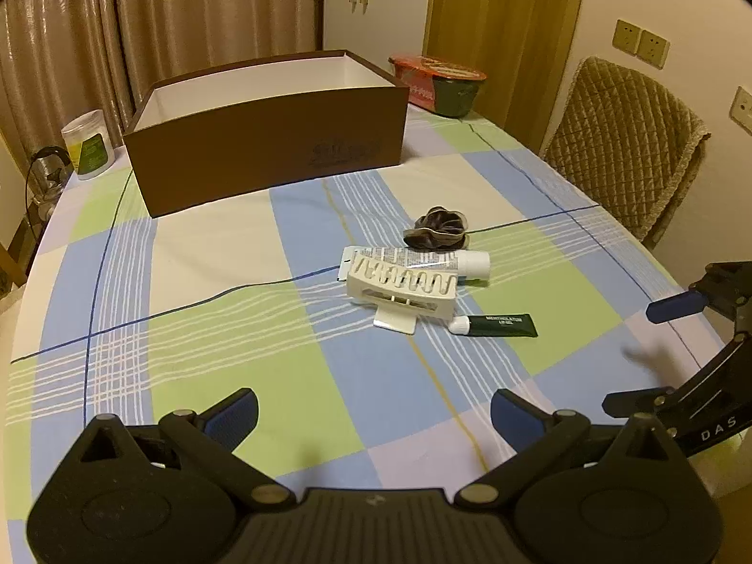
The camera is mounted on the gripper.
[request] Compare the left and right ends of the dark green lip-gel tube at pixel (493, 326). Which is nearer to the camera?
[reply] left
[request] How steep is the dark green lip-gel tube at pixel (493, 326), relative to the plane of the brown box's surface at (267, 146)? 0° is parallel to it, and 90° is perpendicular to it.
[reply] 16°
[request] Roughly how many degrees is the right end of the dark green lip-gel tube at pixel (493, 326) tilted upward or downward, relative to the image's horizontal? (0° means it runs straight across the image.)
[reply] up by 1°
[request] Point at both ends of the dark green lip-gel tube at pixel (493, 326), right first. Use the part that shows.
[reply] (537, 325) and (448, 326)
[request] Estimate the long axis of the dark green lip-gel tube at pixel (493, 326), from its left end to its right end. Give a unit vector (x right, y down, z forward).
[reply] [0.98, 0.02, 0.18]
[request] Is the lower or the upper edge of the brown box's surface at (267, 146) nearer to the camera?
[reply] upper
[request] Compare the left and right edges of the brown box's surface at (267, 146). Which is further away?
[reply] right
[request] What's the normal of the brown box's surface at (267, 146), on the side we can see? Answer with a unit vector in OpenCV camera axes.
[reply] [0.38, 0.71, -0.59]
